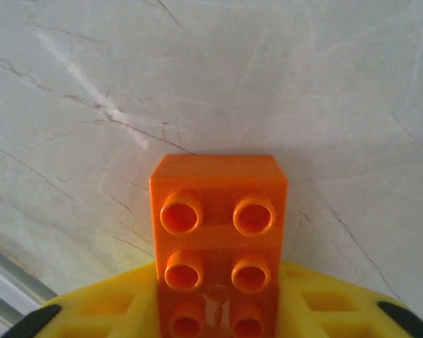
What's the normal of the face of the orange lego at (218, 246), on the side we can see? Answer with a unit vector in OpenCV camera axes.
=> (-0.02, 0.29, -0.96)
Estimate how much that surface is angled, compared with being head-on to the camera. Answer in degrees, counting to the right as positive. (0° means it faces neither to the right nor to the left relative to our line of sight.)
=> 0
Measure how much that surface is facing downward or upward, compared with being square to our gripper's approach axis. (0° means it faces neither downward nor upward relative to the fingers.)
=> Up by 9 degrees.
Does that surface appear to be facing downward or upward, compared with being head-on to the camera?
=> Down.
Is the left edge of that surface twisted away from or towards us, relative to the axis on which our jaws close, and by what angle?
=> 0 degrees.
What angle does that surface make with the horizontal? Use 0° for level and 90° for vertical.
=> 2 degrees.
